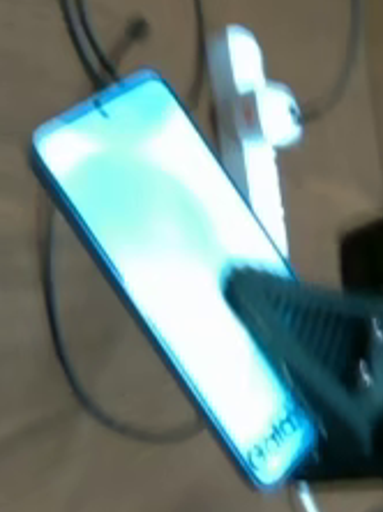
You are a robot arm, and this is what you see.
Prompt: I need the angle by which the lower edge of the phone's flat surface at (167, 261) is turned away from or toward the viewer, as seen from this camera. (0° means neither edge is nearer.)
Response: 18° toward

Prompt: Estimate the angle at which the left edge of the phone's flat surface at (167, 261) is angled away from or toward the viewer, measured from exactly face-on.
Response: 34° toward

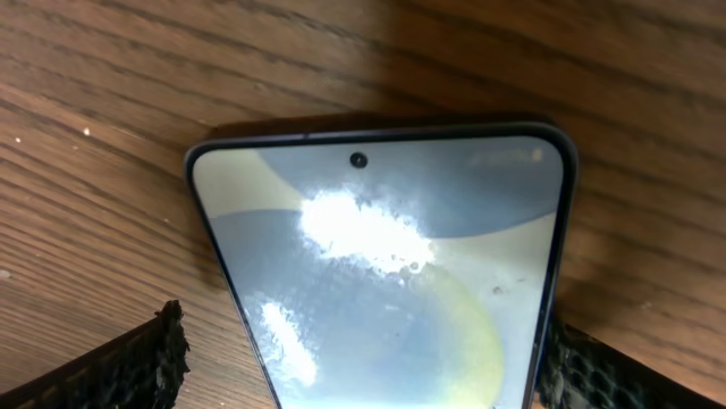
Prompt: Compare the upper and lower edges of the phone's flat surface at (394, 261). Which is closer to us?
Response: upper

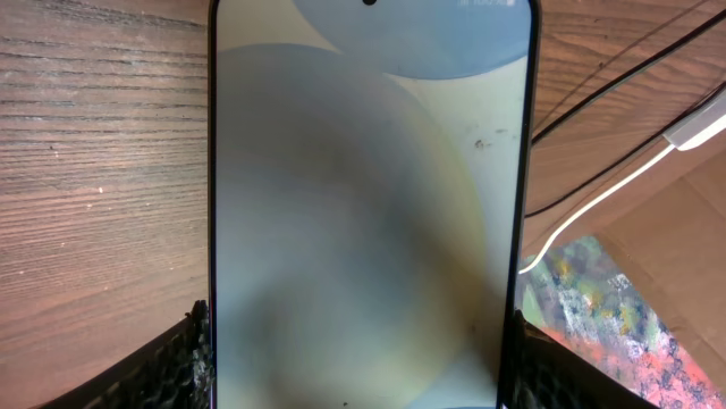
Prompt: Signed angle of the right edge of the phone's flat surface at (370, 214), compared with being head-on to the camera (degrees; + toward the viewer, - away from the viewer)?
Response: -4

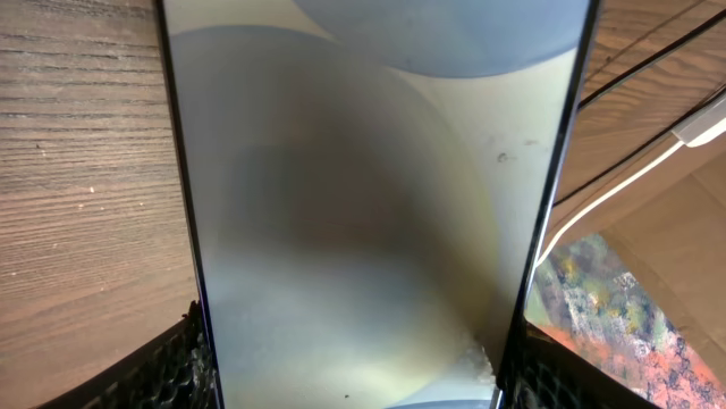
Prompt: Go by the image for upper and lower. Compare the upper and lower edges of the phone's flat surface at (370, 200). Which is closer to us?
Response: upper

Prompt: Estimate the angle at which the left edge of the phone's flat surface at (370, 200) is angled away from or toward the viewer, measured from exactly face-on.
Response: 4° toward

